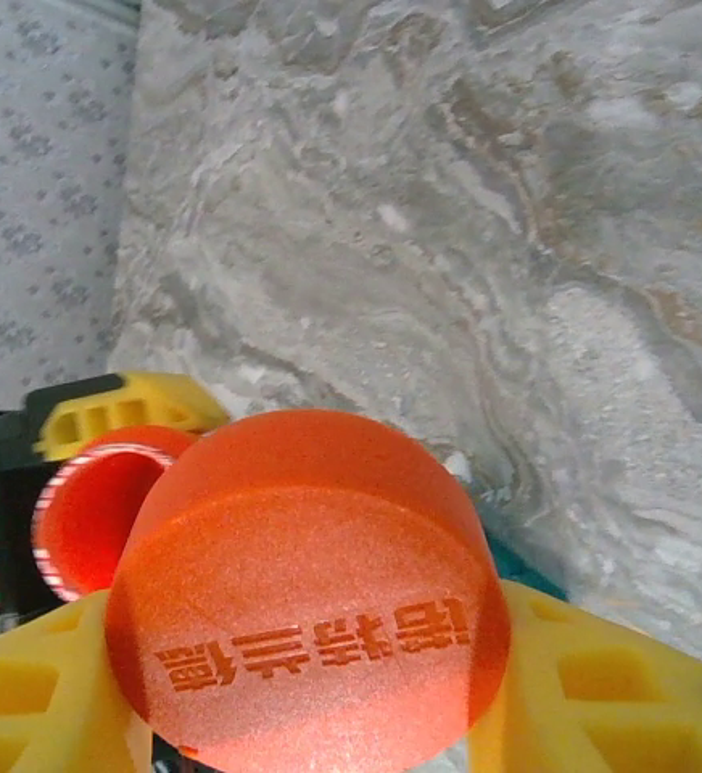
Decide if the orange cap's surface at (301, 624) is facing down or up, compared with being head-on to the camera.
Down
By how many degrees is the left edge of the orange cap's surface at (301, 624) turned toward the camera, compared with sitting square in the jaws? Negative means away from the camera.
-1
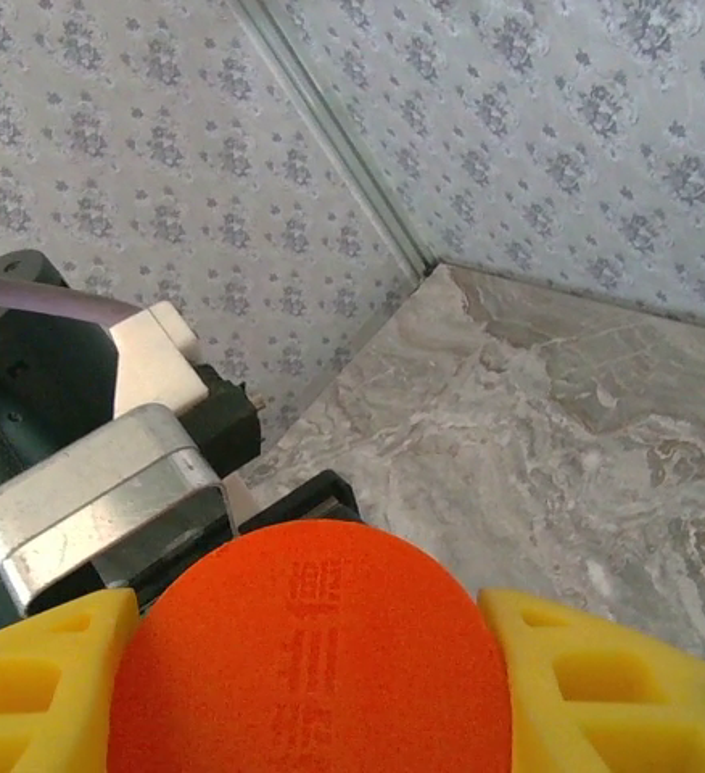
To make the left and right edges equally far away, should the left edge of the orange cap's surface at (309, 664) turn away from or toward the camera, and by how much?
Turn it 5 deg toward the camera
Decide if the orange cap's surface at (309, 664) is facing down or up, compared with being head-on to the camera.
Up
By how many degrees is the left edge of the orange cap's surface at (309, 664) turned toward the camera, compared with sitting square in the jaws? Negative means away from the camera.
-5
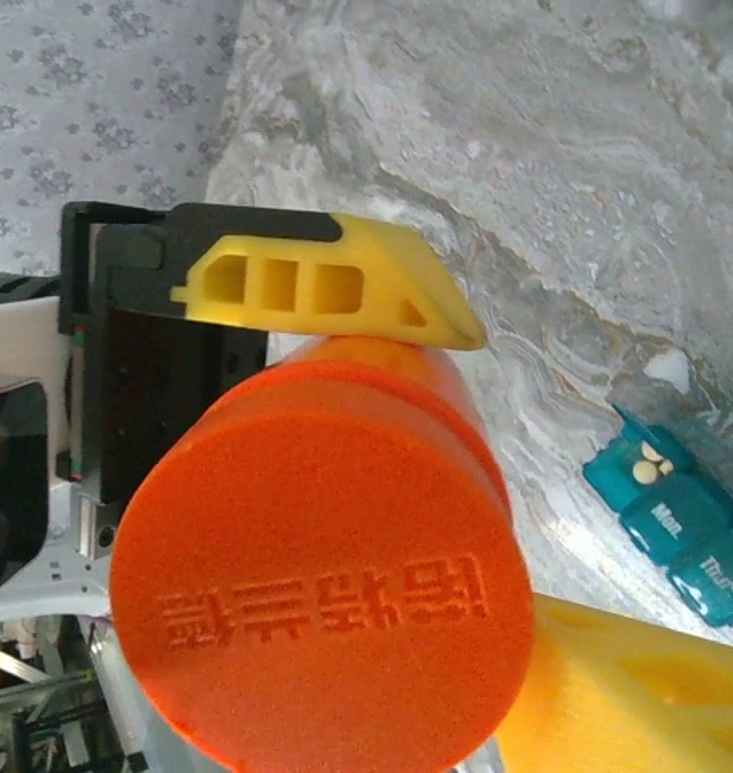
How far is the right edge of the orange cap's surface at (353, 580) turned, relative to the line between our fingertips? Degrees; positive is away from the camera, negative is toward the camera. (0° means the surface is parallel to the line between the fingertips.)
-12
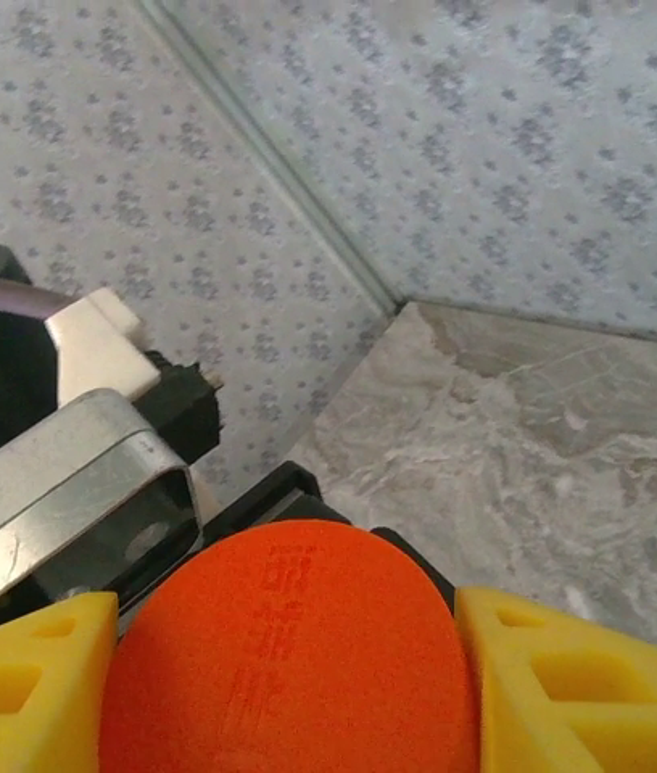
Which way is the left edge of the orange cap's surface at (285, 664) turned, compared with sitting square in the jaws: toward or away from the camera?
Away from the camera
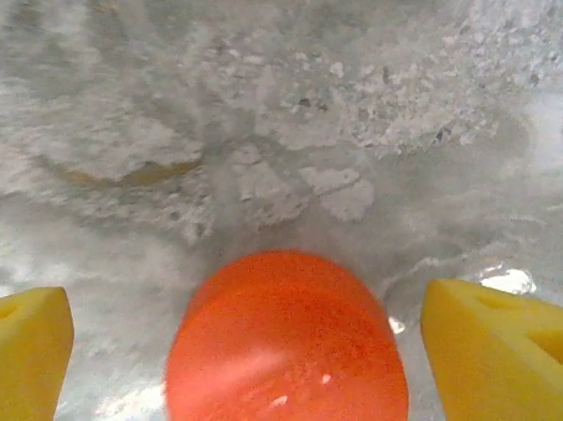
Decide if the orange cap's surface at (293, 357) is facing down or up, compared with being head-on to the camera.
Down
